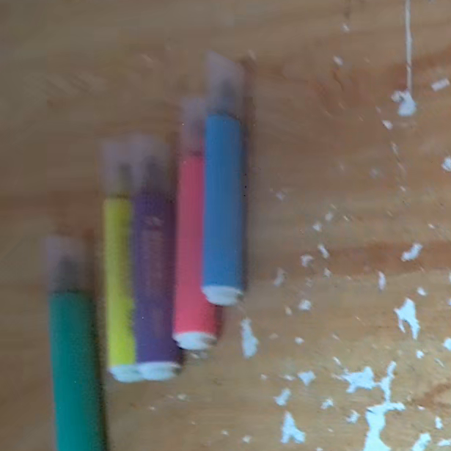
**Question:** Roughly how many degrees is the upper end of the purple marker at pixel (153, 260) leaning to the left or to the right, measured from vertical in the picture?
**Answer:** left by 1 degree

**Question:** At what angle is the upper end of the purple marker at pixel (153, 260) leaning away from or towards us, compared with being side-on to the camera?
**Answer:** away by 29 degrees

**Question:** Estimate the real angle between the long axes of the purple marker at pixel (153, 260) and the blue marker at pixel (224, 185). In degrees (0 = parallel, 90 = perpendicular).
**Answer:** 6 degrees

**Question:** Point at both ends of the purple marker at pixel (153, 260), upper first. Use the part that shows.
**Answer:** (152, 136) and (154, 380)

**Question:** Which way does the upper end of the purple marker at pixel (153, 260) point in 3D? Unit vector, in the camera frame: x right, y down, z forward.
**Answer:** [0.02, -0.86, 0.52]

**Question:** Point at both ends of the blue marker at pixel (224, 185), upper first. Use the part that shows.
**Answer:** (225, 56) and (223, 305)

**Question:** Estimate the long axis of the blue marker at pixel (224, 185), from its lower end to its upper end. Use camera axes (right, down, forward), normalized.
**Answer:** [0.06, -0.90, 0.44]

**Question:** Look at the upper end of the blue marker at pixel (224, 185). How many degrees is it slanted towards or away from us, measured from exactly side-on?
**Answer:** away by 30 degrees

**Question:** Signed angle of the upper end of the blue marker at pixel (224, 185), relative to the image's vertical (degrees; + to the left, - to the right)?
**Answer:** 0

